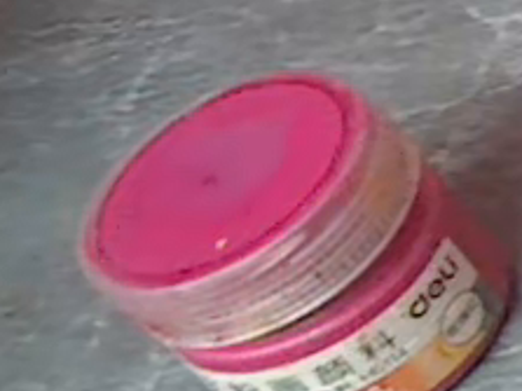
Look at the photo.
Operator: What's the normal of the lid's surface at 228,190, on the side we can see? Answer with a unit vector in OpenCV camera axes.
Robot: (-0.53, -0.58, -0.61)
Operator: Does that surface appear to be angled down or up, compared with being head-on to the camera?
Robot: Up
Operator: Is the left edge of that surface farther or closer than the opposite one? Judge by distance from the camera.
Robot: Farther
